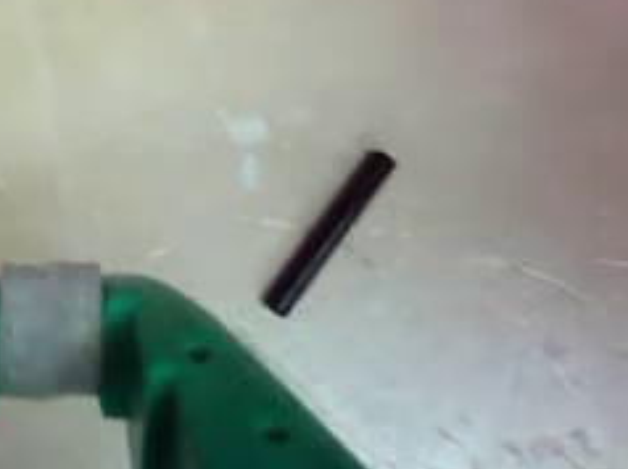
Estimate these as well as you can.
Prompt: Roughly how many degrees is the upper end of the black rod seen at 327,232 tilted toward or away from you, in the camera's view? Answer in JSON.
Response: {"direction": "away", "degrees": 9}

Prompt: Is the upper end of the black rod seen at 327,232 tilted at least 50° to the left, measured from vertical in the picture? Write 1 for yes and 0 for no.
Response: 0

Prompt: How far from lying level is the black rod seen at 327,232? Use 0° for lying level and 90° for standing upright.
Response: 1°.

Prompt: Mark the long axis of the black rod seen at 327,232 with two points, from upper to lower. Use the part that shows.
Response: 386,152 and 270,310

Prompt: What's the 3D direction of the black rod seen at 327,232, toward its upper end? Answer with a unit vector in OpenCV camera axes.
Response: (0.56, -0.81, 0.15)

